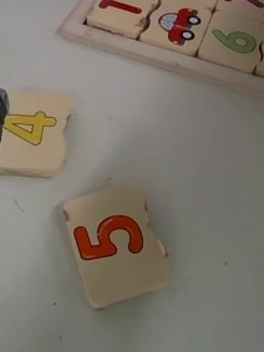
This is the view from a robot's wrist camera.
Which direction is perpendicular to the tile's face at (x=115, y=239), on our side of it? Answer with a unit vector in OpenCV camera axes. x=0.10, y=-0.55, z=-0.83
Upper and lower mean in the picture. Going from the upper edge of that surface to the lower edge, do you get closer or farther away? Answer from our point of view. Closer
